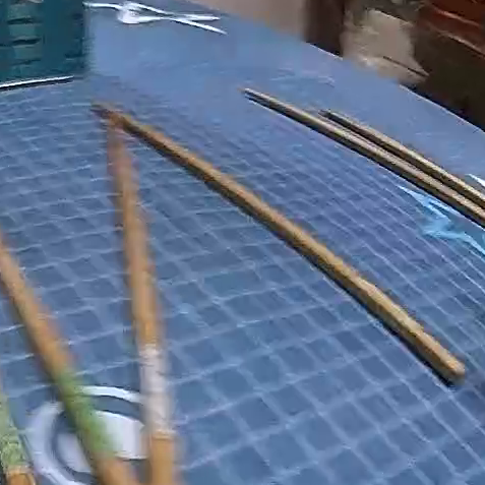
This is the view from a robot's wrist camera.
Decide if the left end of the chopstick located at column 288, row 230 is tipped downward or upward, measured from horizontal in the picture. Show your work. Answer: Ends: left column 96, row 104; right column 460, row 380
Result: Up
